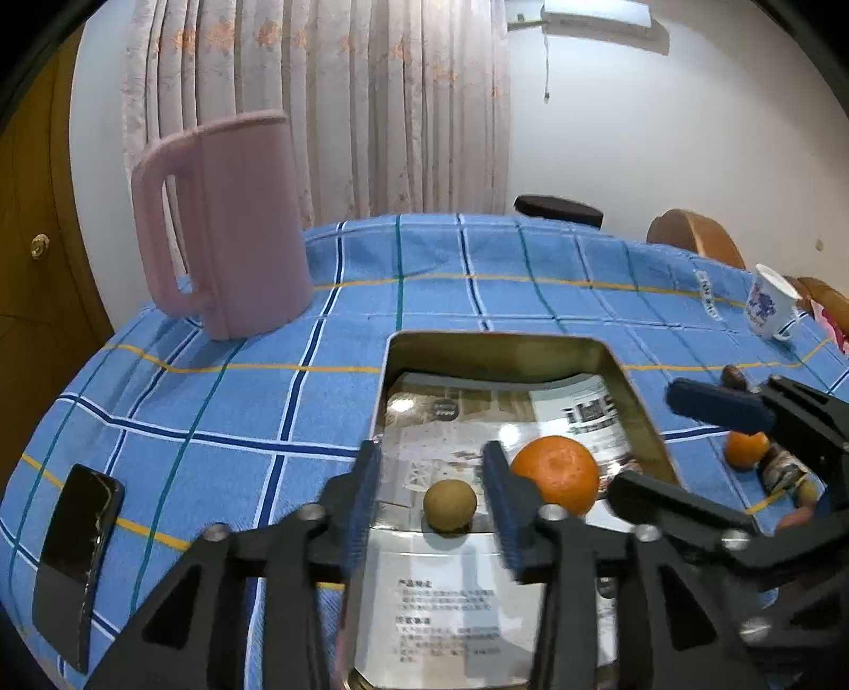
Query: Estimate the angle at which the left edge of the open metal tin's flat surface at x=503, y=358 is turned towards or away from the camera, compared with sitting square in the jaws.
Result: away from the camera by 3 degrees
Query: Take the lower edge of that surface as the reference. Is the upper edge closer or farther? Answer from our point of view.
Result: closer
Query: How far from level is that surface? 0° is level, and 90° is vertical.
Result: 90 degrees
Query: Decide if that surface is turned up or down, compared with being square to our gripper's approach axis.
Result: down
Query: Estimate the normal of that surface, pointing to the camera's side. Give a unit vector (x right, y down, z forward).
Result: x=-0.06, y=0.58, z=-0.81
